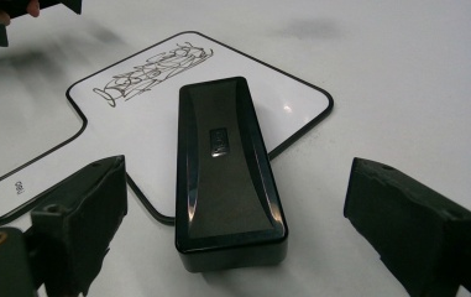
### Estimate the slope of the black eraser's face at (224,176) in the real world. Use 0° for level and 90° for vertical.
1 degree.

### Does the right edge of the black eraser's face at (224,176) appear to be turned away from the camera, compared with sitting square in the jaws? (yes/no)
No.

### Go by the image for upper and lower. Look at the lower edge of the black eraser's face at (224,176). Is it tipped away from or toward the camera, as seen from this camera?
Toward.

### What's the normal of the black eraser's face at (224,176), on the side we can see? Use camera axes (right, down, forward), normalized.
(-0.08, -0.66, -0.74)

